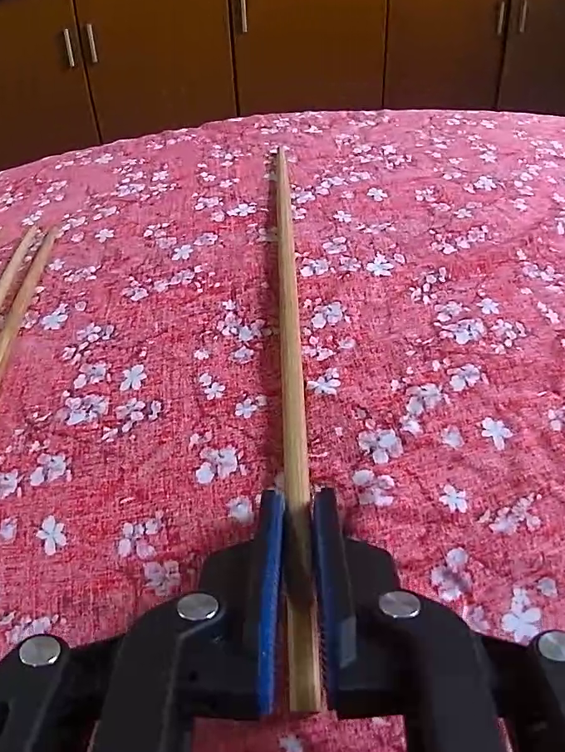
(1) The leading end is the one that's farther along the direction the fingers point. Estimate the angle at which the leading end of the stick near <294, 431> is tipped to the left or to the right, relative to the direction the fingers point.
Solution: to the left by 3 deg
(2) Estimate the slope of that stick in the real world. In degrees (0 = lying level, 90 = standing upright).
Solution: 2 deg
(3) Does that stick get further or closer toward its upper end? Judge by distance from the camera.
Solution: further
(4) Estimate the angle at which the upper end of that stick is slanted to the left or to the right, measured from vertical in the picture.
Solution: to the left by 3 deg
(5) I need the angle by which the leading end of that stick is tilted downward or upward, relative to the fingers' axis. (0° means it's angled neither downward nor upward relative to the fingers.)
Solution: upward by 33 deg
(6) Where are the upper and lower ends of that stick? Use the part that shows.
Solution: <282, 148> and <307, 712>
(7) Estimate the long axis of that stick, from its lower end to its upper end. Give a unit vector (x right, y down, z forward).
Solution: (-0.02, -0.74, 0.68)
